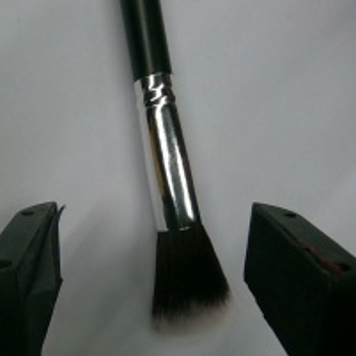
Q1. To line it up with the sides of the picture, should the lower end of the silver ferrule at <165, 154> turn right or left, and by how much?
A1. Turn it 11 deg left.

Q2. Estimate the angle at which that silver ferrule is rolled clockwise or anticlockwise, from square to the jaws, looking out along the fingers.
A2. 11 deg anticlockwise.

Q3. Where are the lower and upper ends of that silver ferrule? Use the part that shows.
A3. <179, 229> and <150, 75>

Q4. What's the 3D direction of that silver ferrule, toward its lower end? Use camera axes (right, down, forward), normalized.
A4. x=0.18, y=0.98, z=0.02

